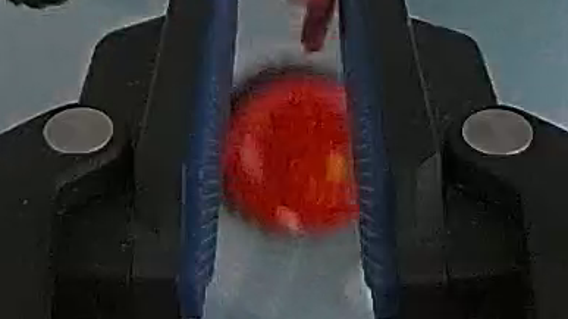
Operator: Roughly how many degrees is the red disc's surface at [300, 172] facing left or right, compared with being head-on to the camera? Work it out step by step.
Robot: Normal (right, down, forward): [0.01, 0.19, -0.98]
Result: 2° right
